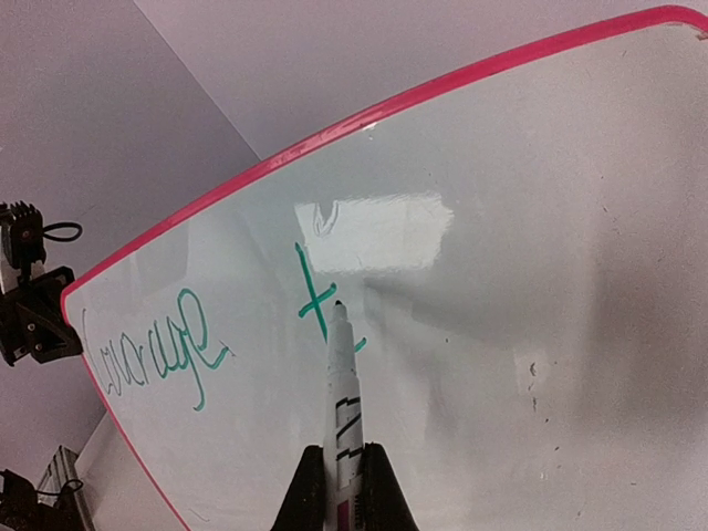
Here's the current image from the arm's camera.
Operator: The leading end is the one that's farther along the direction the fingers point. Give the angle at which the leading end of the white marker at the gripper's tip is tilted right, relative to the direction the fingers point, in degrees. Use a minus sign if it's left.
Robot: -1
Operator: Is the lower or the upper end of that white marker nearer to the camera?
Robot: Lower.
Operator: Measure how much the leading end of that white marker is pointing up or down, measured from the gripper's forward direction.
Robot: Up by 6°.
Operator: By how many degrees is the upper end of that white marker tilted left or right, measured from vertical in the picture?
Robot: Left by 1°.
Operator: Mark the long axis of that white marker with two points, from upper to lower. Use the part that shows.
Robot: (341, 301) and (345, 530)
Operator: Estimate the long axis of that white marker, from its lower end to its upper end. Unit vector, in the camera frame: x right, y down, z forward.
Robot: x=-0.04, y=-0.54, z=0.84
